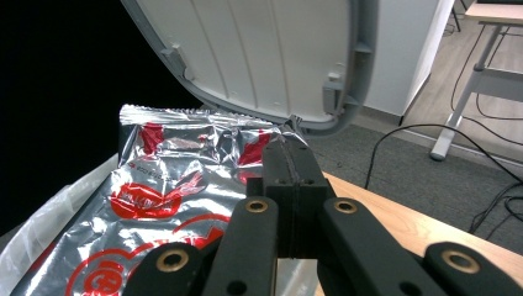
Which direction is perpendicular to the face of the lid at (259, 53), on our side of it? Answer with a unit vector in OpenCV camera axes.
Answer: x=-0.50, y=0.74, z=-0.45
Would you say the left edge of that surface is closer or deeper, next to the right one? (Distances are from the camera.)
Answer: Deeper
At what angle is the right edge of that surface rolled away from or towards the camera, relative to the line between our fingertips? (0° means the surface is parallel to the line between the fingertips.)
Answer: Towards by 30°
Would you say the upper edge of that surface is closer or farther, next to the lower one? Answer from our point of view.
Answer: Closer
